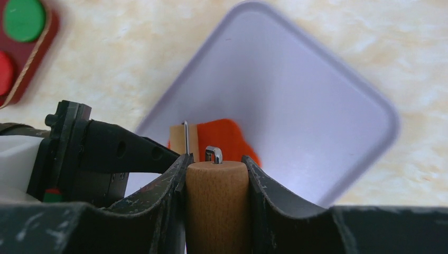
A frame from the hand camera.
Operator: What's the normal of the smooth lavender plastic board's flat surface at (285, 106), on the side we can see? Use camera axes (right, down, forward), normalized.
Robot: (-0.17, 0.05, -0.98)
